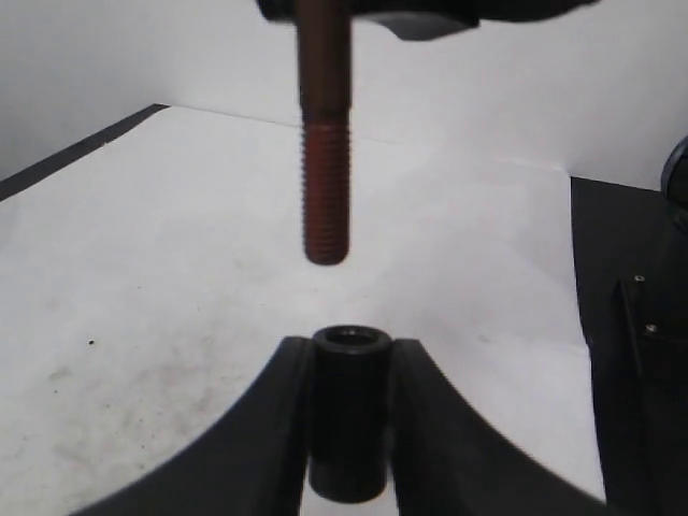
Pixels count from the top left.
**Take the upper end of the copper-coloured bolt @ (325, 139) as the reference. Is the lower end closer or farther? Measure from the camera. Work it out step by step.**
Ends: lower (326, 265); upper (325, 0)
Axis, upper to lower (right, down, forward): (-0.01, 0.93, 0.36)
Result: Farther.

